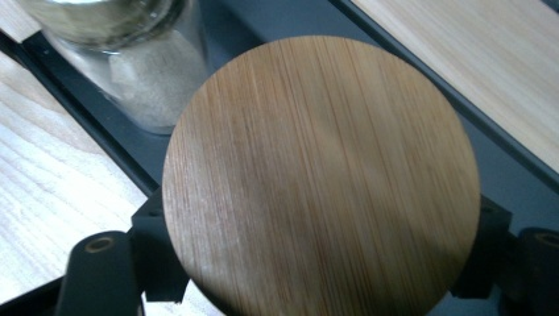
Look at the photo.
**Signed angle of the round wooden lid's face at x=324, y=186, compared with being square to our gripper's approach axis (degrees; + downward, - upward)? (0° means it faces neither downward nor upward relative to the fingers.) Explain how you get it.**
Normal (right, down, forward): (-0.02, -0.16, -0.99)
Fingers: (-0.01, -0.31, 0.95)
Result: -27

